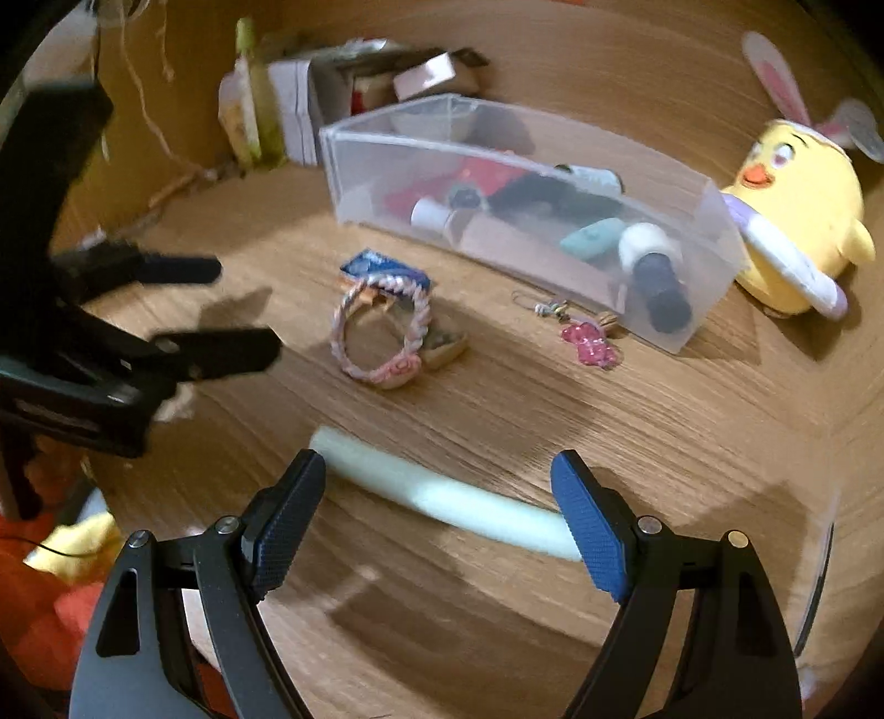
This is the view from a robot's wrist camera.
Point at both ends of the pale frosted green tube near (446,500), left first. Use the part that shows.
(311,438) and (586,546)
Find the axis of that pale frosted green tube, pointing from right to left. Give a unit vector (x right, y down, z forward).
x=-0.92, y=-0.30, z=0.25
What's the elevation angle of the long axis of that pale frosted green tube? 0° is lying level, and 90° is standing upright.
1°.
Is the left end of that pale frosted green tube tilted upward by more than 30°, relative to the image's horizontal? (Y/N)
N
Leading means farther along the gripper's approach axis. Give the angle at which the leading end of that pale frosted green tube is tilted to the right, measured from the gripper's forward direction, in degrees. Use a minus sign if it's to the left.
-70
